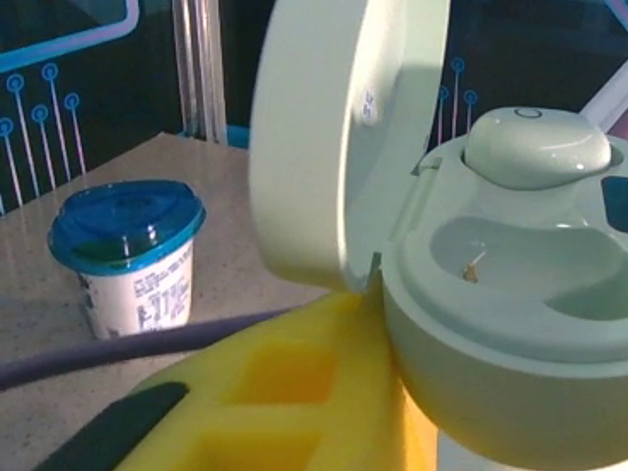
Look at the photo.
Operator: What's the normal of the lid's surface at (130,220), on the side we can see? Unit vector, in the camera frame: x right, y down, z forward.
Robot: x=0.08, y=-0.73, z=-0.68
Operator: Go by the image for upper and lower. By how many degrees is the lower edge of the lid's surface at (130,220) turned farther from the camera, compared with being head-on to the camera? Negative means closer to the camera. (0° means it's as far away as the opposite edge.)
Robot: -49
